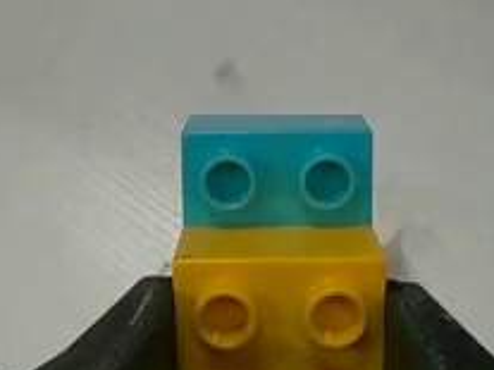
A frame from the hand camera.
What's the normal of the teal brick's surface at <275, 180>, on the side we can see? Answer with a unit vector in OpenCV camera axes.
[-0.03, 0.00, -1.00]

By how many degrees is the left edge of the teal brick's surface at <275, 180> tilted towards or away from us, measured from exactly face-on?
0 degrees

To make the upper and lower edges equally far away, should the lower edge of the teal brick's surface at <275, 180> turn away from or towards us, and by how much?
turn it 1 degree away from us

